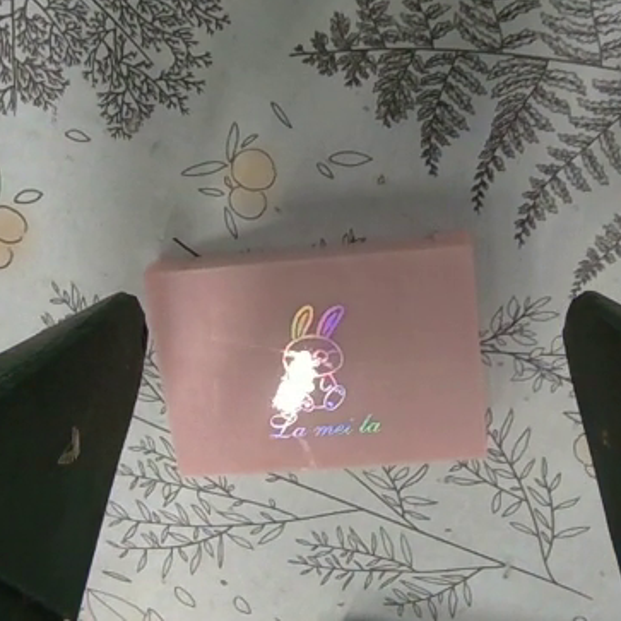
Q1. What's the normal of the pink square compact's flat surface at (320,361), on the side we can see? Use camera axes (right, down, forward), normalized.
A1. [-0.11, 0.34, -0.94]

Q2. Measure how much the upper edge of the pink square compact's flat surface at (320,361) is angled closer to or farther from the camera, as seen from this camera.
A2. 24° closer to the camera

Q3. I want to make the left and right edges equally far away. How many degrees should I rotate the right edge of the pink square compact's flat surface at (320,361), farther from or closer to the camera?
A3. turn it 6° farther from the camera

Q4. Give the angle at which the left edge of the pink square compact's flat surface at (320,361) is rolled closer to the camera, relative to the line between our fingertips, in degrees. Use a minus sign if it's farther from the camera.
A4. -2

